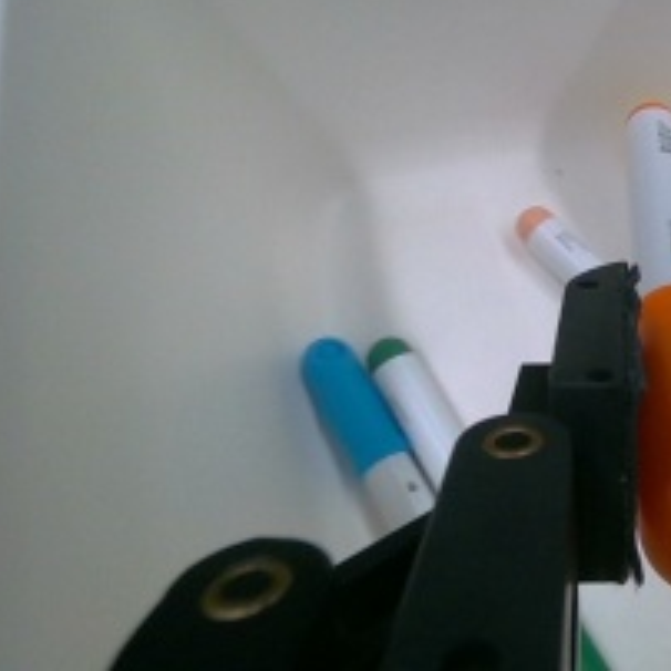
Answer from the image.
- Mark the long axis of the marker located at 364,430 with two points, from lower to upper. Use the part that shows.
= 415,518 and 314,343
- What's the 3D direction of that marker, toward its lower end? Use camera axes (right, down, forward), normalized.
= [0.43, 0.76, -0.49]
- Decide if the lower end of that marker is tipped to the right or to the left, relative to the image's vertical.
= right
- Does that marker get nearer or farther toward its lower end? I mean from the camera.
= nearer
